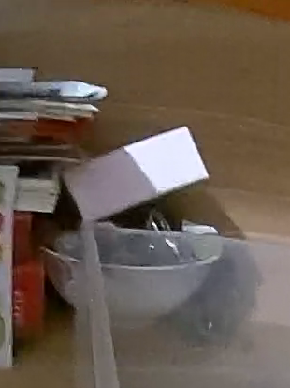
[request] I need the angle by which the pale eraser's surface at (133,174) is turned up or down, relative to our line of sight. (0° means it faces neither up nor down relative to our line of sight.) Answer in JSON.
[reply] {"direction": "up", "degrees": 4}
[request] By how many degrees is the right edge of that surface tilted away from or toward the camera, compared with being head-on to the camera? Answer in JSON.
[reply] {"direction": "away", "degrees": 7}
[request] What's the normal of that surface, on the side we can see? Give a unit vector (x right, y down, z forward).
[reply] [0.15, -0.04, -0.99]
